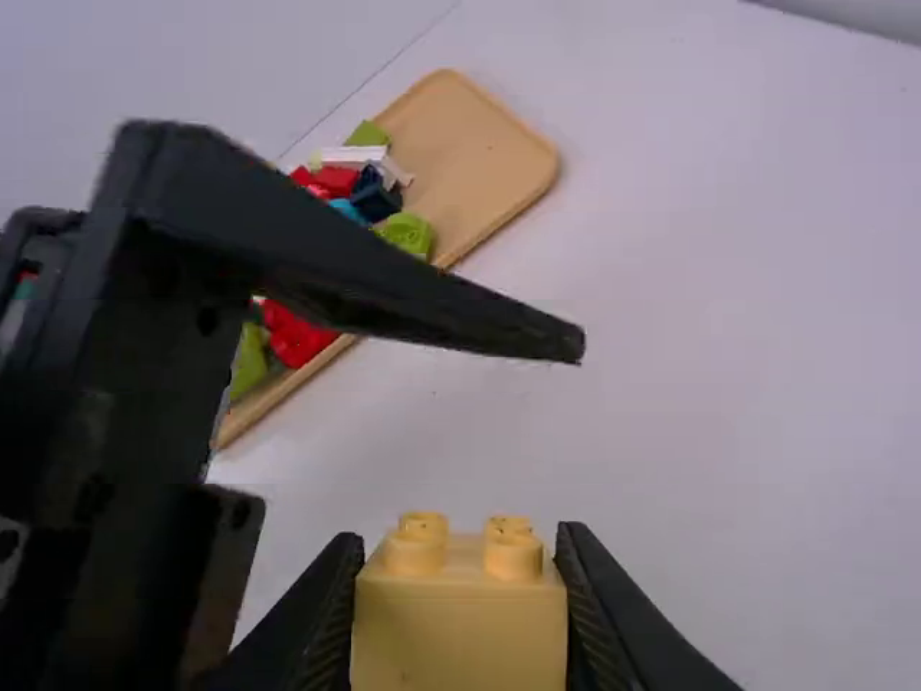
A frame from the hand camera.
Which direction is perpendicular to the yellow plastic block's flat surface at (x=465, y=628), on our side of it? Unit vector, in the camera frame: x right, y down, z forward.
[0.02, -0.11, -0.99]

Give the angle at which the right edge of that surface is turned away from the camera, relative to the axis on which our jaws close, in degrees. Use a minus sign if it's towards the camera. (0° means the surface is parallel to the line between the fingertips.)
2

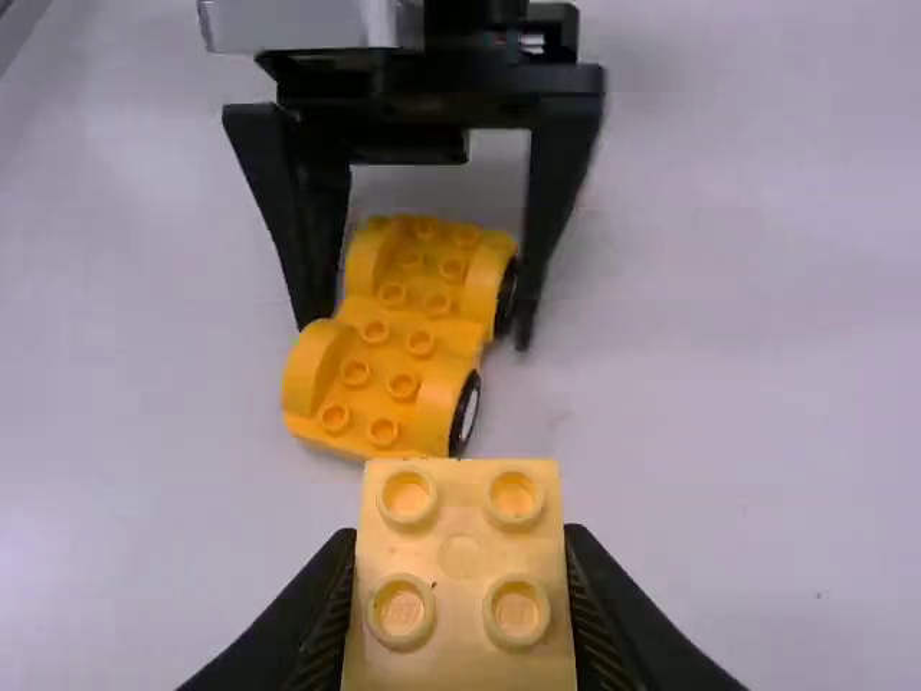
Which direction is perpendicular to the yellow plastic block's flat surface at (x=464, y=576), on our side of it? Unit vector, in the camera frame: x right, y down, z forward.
[-0.02, -0.52, -0.85]

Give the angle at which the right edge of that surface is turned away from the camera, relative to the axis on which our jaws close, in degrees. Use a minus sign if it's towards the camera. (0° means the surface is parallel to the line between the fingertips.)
0

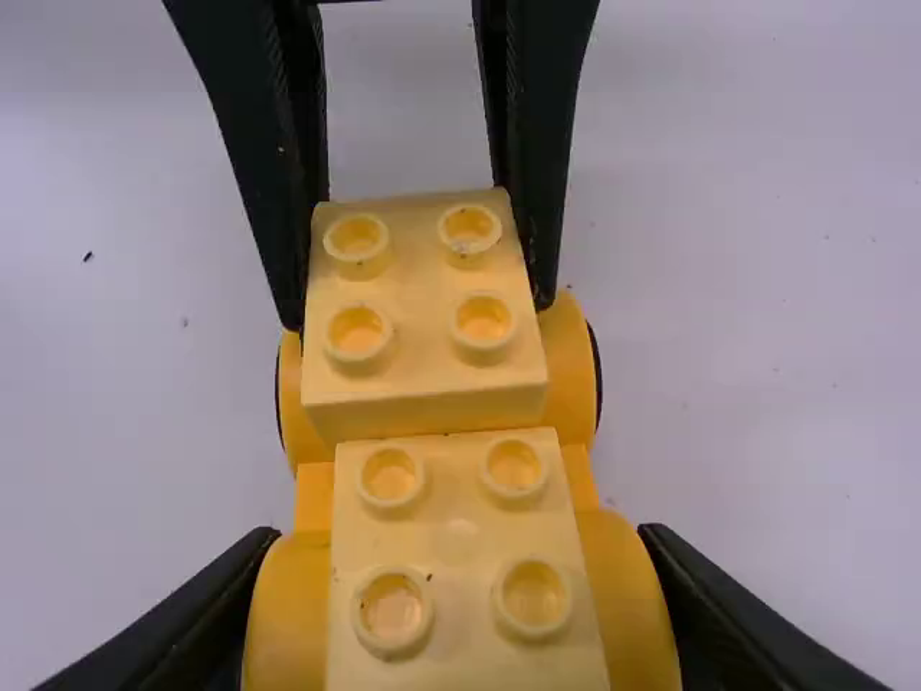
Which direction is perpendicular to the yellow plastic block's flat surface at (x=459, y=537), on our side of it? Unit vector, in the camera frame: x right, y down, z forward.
[0.04, -0.61, -0.79]

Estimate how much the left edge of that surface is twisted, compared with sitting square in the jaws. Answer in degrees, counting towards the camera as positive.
3

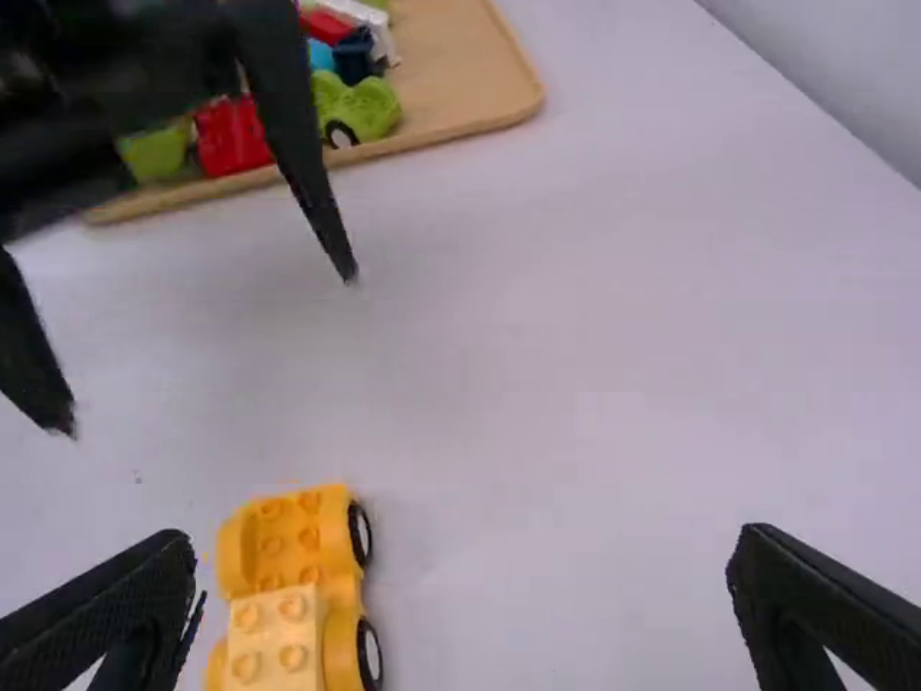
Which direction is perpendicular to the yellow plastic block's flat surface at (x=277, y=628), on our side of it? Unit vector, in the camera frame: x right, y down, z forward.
[-0.12, -0.64, -0.76]

